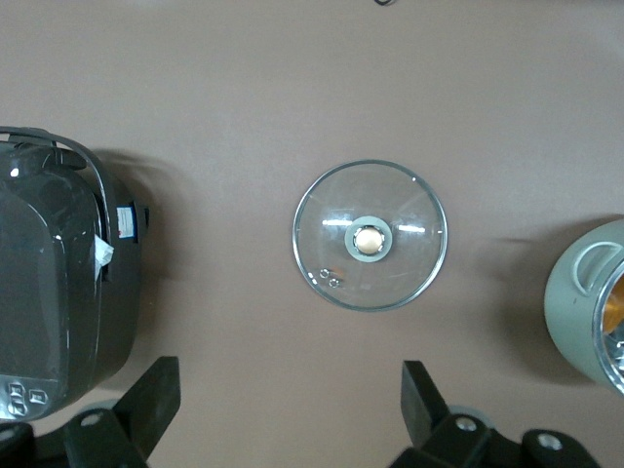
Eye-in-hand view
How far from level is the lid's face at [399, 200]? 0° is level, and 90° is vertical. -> 0 degrees
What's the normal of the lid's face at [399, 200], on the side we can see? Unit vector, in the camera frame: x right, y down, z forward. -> [-0.11, 0.06, -0.99]
